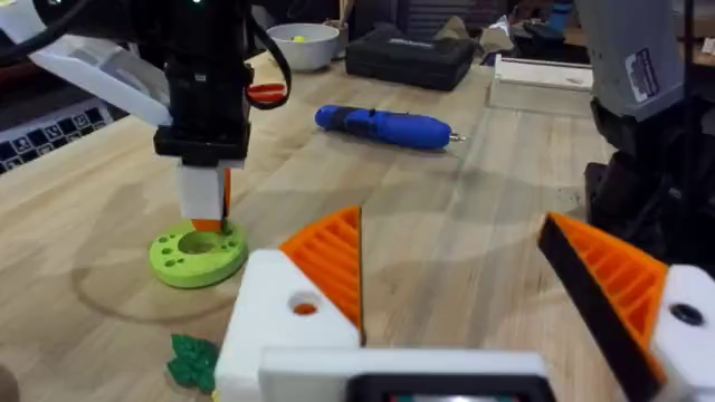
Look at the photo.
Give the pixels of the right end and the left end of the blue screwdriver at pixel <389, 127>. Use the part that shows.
<464, 139> and <315, 115>
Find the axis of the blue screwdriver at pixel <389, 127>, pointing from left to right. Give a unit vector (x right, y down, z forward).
(0.92, 0.22, -0.32)
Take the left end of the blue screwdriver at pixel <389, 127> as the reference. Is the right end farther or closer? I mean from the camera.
Closer.
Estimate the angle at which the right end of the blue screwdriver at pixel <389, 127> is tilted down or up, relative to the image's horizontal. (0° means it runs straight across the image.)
9° down.
